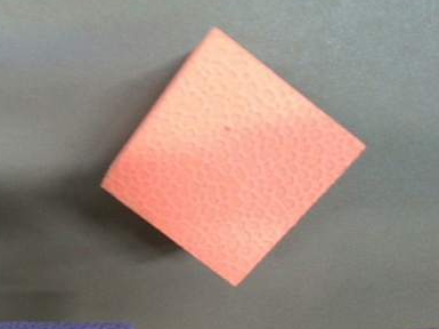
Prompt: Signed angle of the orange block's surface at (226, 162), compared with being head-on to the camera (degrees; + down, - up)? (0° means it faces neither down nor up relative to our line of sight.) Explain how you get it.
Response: Normal (right, down, forward): x=0.14, y=0.11, z=-0.98
Result: 6

